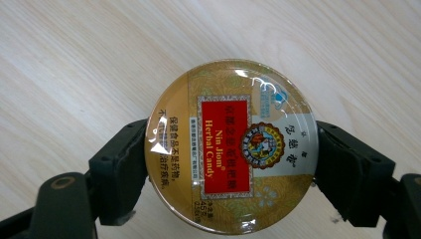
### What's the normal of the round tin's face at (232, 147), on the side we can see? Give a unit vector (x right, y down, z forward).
x=0.08, y=0.04, z=-1.00

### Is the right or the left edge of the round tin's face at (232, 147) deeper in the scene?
The right edge.

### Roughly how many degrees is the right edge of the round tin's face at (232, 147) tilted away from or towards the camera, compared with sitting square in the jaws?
Away from the camera by 4 degrees.

